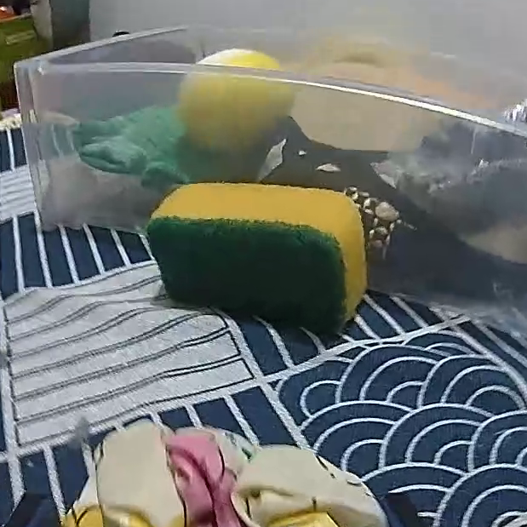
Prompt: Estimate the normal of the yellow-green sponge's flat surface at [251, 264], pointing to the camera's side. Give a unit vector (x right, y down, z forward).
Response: x=-0.34, y=0.52, z=-0.78

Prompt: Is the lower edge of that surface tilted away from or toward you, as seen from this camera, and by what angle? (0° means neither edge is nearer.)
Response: away by 34 degrees

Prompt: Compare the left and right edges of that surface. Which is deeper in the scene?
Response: left

